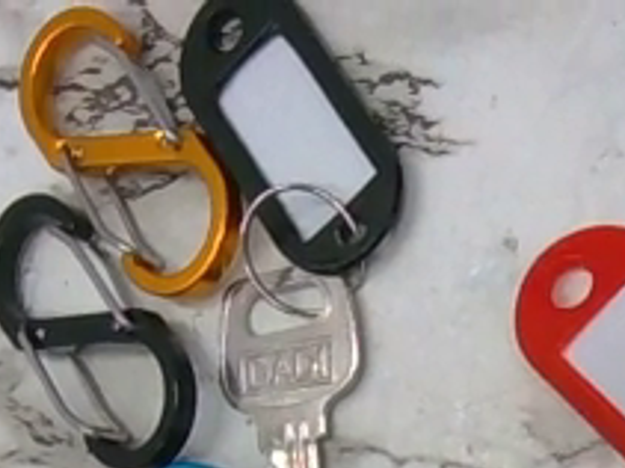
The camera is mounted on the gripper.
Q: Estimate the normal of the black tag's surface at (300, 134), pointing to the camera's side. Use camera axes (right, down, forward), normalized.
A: (-0.57, -0.32, -0.76)
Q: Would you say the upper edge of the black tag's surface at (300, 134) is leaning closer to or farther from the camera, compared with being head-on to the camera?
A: Farther from the camera
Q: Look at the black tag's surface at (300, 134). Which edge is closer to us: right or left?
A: The right edge
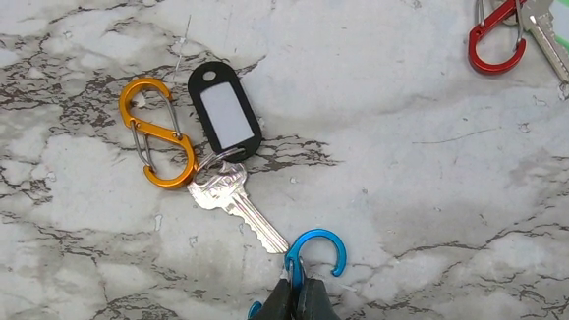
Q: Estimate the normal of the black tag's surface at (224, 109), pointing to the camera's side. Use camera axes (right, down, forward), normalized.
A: (-0.12, -0.40, -0.91)
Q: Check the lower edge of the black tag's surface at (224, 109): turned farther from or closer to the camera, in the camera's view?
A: Closer to the camera
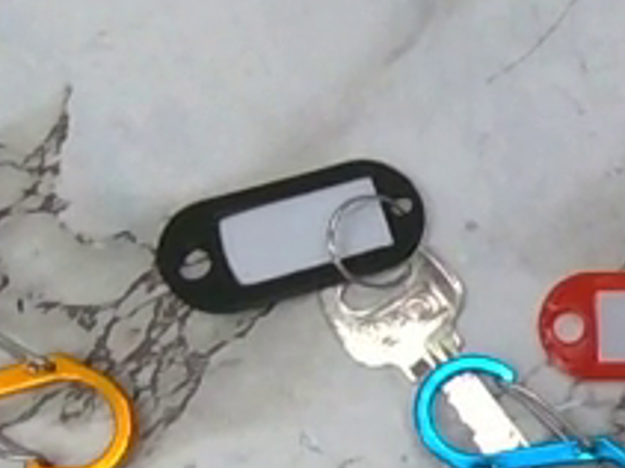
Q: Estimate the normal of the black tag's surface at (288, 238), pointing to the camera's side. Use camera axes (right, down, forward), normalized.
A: (-0.19, -0.27, -0.95)
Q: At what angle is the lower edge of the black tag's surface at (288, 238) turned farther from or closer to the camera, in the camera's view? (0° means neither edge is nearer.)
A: Closer to the camera by 16°
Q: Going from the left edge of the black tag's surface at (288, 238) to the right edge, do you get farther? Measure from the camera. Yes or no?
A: No
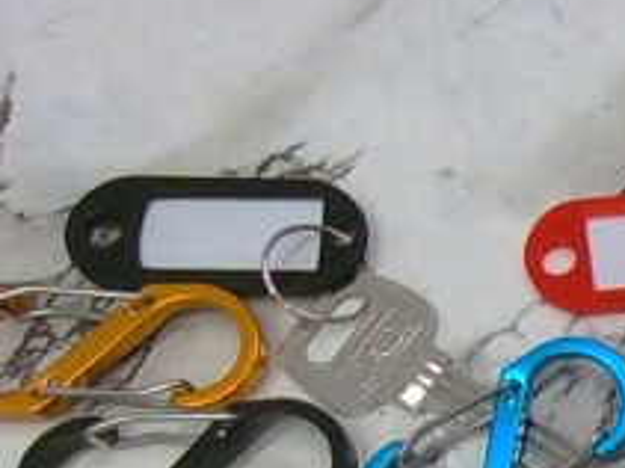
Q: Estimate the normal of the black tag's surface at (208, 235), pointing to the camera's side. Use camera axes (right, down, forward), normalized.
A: (-0.34, -0.50, -0.80)
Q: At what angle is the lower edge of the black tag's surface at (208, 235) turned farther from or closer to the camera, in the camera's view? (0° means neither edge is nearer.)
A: Closer to the camera by 32°
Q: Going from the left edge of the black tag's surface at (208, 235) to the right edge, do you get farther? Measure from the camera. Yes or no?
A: No
